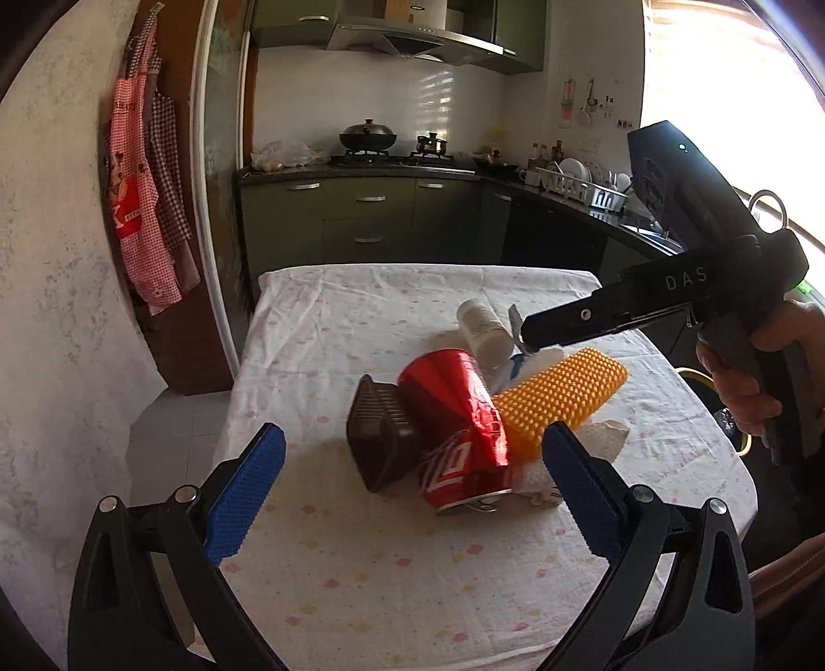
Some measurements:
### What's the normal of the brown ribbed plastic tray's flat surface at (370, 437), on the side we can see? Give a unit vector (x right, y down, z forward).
(-0.83, -0.06, -0.55)

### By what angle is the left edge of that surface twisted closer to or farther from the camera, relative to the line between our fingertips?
farther from the camera by 58 degrees

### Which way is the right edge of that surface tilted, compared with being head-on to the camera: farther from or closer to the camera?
closer to the camera

